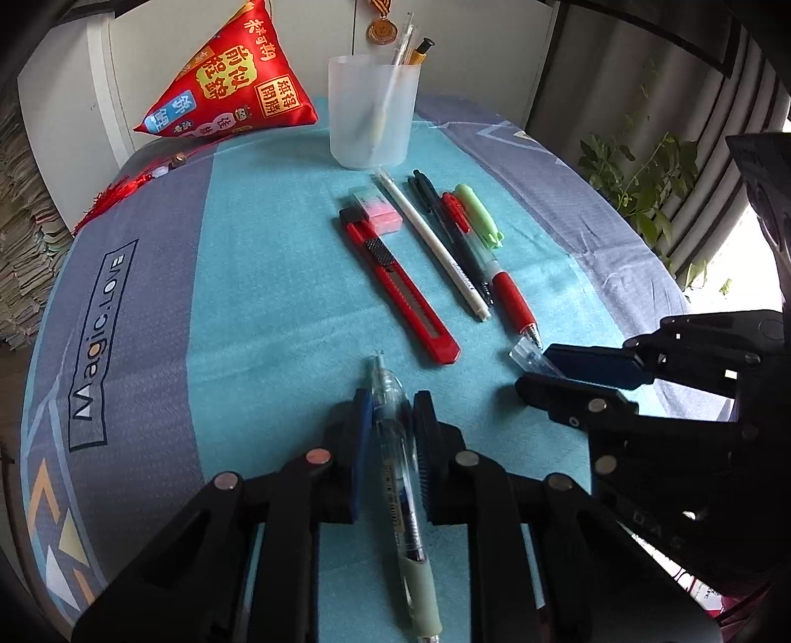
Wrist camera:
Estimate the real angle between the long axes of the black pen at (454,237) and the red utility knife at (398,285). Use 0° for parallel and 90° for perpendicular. 14 degrees
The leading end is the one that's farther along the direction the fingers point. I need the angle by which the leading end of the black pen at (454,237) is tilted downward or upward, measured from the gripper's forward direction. upward by 43 degrees
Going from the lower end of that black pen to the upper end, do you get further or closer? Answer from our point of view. further
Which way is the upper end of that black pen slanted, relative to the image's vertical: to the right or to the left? to the left
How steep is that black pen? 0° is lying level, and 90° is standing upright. 0 degrees
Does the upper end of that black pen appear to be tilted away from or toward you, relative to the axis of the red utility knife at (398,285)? away from me
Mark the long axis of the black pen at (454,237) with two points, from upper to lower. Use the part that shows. (414,170) and (491,306)
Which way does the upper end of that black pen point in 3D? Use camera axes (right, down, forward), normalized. (-0.25, -0.82, 0.51)
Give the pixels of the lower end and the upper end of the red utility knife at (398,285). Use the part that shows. (452,363) and (344,208)
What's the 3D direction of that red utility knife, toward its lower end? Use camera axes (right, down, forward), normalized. (0.48, 0.76, -0.44)
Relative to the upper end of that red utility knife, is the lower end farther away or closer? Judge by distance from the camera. closer
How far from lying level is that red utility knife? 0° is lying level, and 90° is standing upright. 0 degrees
